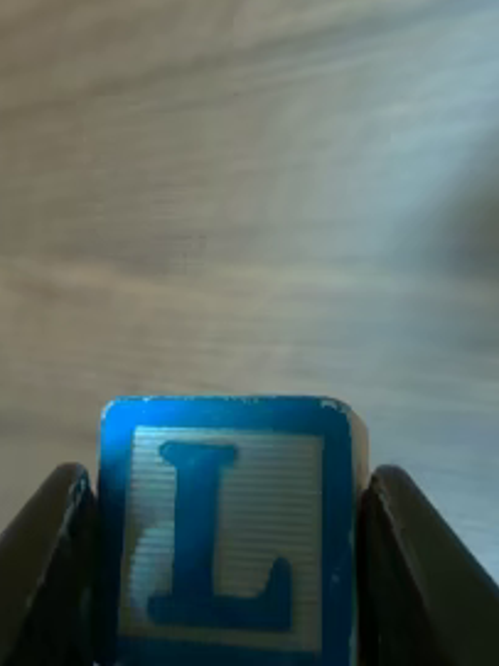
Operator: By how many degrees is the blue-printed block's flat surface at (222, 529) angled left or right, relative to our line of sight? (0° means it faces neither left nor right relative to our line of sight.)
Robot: Left by 11°
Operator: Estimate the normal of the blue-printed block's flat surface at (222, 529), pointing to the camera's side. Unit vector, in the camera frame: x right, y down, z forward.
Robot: [-0.16, -0.10, -0.98]
